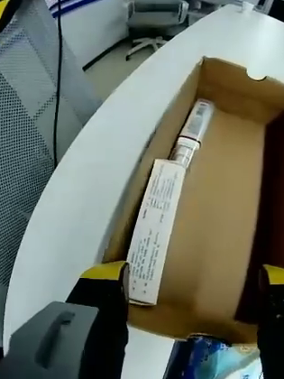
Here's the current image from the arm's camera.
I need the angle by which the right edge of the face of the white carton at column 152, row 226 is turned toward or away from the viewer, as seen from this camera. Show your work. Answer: Normal (right, down, forward): x=-0.10, y=-0.40, z=-0.91
Result: 3° toward the viewer
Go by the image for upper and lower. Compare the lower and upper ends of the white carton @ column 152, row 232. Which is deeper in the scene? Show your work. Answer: Ends: upper column 169, row 160; lower column 138, row 304
Axis, lower to upper (right, down, forward): x=0.26, y=-0.89, z=0.36
Result: The upper end
